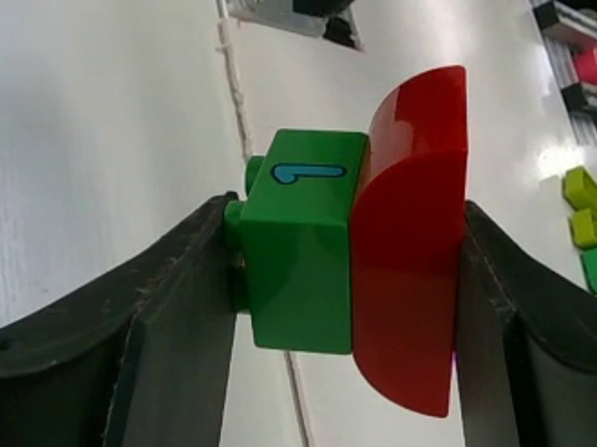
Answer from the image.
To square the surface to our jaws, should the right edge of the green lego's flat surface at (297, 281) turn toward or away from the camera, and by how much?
turn it 8° away from the camera
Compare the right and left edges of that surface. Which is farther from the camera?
the left edge
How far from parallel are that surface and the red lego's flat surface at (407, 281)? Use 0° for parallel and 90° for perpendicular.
1°
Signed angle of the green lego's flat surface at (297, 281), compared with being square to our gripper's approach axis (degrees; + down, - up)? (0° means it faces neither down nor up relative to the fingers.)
-20
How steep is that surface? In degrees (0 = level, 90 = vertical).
78°
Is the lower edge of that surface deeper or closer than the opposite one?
deeper
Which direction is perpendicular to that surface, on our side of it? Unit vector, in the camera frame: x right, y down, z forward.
[-0.21, 0.61, -0.77]
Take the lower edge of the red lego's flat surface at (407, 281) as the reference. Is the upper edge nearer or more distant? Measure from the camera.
nearer
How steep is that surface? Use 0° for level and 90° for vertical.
78°
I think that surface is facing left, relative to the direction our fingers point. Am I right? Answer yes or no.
yes
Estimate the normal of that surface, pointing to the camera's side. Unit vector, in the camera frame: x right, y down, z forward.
[-0.22, 0.59, -0.78]
